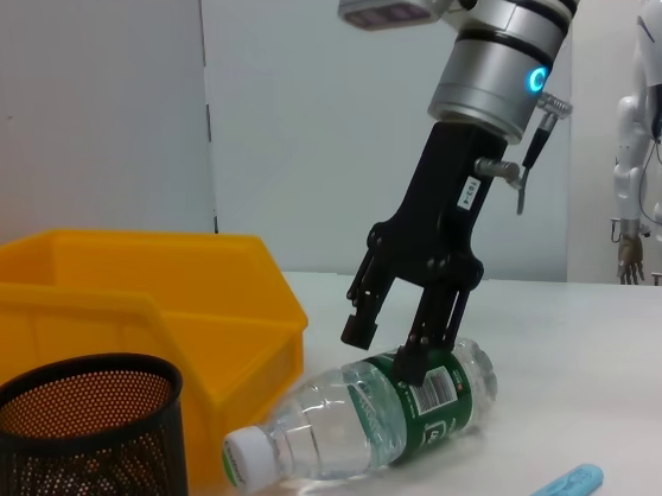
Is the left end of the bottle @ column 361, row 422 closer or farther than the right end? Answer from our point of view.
Closer

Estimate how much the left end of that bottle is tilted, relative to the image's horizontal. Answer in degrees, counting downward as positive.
17

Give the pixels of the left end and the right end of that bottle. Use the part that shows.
column 225, row 464 and column 499, row 382

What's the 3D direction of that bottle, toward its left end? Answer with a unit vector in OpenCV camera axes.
[-0.88, 0.16, -0.45]

